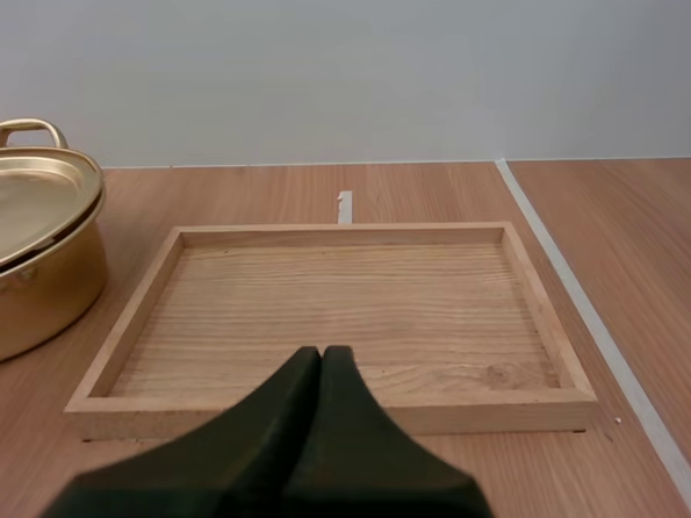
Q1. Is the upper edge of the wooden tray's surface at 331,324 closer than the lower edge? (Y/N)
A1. N

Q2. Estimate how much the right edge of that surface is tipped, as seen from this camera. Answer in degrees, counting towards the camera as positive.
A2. 5

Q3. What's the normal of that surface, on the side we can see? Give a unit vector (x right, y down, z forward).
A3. (-0.04, -0.78, -0.62)

